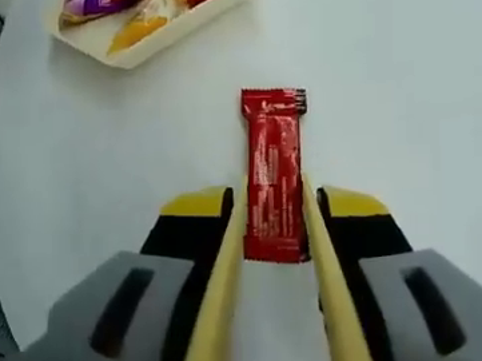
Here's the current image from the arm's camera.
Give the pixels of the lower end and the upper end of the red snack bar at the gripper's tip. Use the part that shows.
(x=278, y=263) and (x=275, y=88)
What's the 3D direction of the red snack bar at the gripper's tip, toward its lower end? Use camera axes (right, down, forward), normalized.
(-0.04, 0.97, -0.25)
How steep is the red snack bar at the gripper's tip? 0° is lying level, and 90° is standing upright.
5 degrees
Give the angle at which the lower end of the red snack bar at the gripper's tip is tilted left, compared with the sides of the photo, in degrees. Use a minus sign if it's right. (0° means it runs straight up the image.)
-1
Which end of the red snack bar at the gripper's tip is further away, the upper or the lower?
upper
